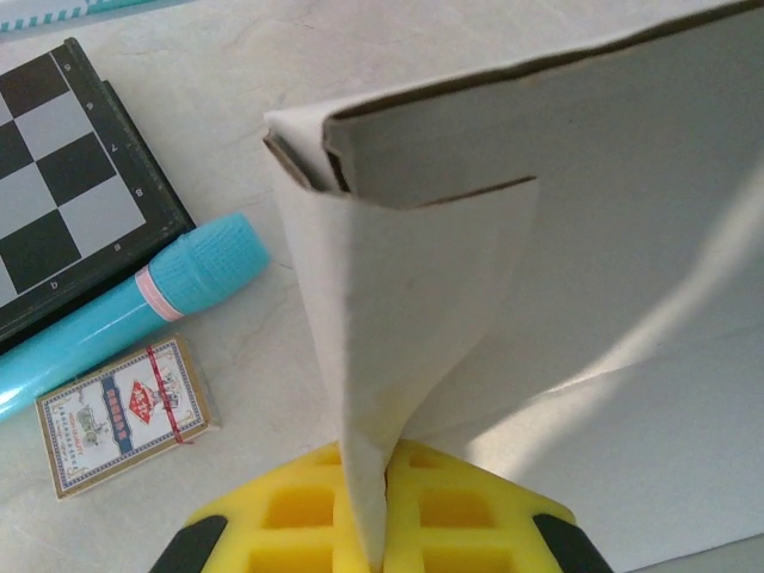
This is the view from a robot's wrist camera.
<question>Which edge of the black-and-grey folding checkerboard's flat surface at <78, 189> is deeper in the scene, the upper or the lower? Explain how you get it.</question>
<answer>Normal (right, down, forward): [-0.04, -0.33, -0.94]
Result: upper</answer>
